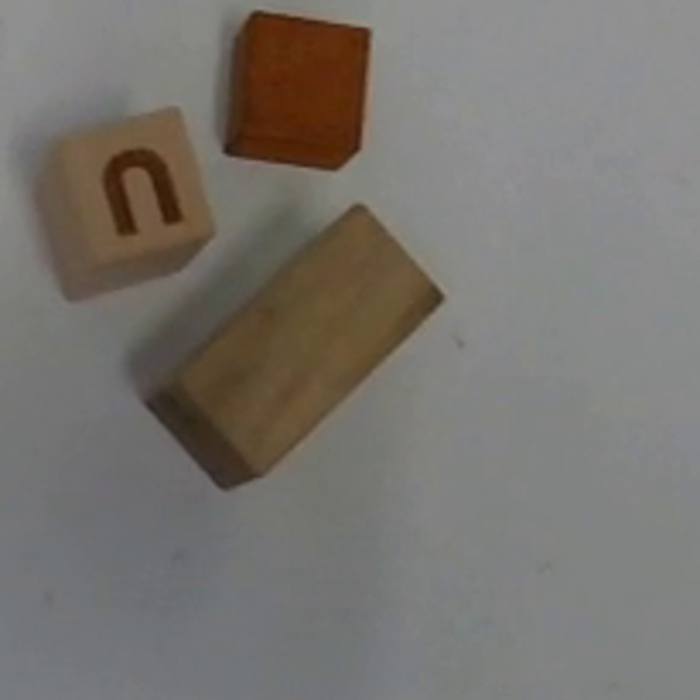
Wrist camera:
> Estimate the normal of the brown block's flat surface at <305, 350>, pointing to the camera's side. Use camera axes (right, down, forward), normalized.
[0.36, -0.22, -0.91]
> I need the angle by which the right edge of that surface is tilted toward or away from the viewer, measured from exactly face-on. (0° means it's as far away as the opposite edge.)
Away by 20 deg.
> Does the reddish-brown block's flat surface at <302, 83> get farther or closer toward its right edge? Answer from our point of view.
Farther.
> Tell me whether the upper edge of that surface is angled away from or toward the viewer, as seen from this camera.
Away.
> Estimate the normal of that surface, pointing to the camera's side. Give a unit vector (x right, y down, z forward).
[0.35, -0.19, -0.92]
